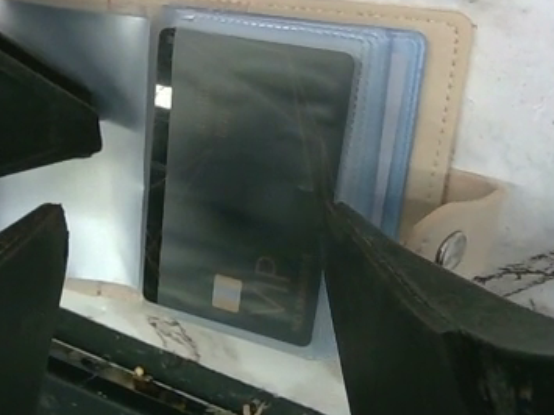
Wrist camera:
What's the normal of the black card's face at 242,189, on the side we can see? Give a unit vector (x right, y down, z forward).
x=-0.27, y=0.32, z=-0.91
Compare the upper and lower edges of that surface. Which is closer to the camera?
Upper.
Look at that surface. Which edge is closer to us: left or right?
Right.
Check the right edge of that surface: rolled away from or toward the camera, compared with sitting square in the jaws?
Toward.
